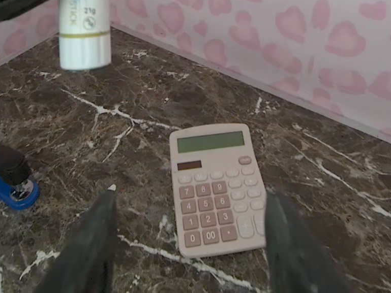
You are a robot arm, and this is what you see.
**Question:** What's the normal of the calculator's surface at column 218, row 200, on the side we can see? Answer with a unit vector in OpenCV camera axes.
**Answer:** x=0.03, y=-0.55, z=-0.84

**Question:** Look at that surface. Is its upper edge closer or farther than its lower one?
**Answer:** farther

